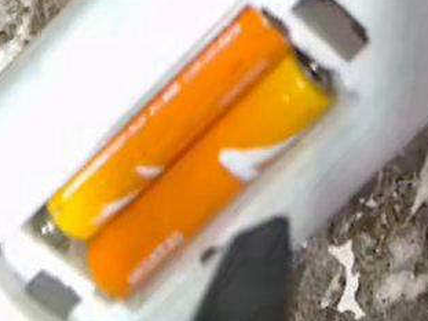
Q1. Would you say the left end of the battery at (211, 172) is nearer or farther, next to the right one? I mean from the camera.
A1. farther

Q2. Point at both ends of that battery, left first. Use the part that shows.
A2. (96, 285) and (314, 71)

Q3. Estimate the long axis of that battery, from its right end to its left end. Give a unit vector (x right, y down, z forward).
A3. (-0.69, 0.59, 0.43)

